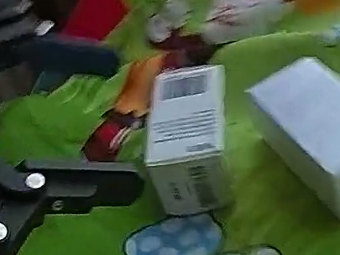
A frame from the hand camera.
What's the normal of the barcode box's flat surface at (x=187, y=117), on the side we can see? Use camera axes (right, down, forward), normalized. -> x=-0.26, y=-0.70, z=-0.67
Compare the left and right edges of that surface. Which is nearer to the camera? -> Right.
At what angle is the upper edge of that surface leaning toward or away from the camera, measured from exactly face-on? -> Away by 47 deg.
